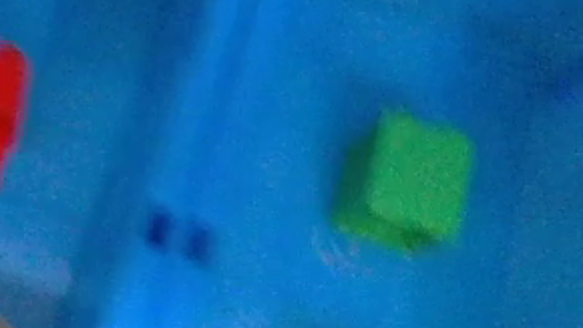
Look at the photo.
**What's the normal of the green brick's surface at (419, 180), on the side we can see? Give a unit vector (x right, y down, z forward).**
(0.32, -0.31, -0.90)

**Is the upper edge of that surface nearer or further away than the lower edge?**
Further away.

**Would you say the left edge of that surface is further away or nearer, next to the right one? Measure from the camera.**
Nearer.

